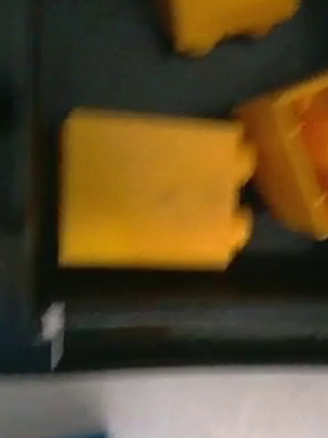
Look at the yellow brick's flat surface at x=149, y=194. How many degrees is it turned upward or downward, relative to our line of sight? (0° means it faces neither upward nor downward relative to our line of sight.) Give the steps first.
Normal (right, down, forward): [0.19, 0.07, -0.98]
Result: downward by 2°
